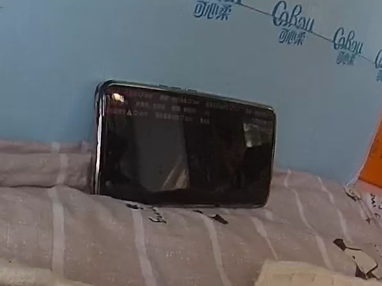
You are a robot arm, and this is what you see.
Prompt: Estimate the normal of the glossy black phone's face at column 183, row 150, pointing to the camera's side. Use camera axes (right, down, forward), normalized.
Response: [0.64, 0.04, -0.77]

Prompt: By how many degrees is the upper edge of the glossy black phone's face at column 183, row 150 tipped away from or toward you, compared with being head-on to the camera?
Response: 4 deg toward me

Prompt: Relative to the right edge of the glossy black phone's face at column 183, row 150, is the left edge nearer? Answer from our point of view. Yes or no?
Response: Yes

